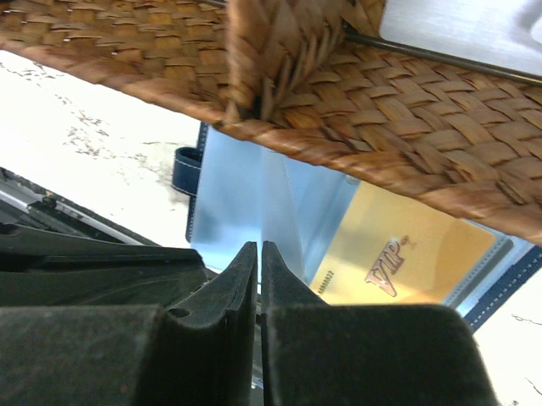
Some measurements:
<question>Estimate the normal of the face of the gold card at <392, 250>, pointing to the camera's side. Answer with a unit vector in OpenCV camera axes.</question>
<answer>x=-0.45, y=0.42, z=-0.79</answer>
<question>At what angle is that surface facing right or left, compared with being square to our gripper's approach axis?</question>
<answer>Left by 28°</answer>
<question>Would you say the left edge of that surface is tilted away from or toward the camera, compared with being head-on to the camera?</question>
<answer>Away from the camera</answer>
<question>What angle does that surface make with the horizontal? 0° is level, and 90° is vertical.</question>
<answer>2°</answer>
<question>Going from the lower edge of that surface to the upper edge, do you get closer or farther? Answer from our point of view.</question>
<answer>Closer</answer>
